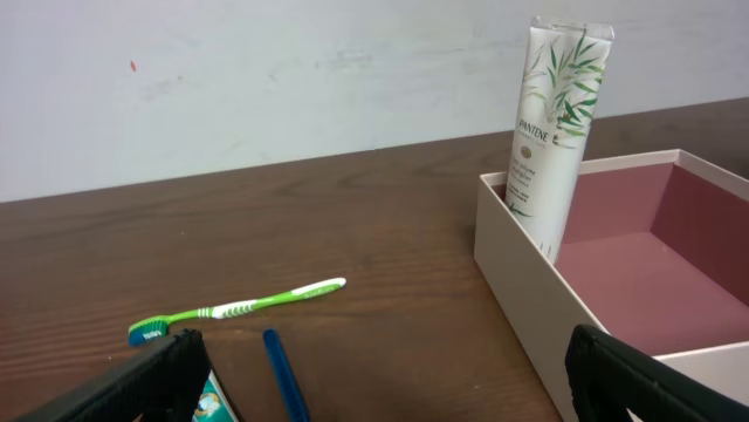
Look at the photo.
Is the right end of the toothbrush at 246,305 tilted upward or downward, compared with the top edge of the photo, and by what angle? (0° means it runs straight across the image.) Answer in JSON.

{"direction": "up", "degrees": 12}

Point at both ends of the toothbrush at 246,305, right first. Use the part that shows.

346,284 and 127,330

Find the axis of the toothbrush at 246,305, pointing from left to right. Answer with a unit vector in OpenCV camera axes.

[0.97, -0.18, 0.18]

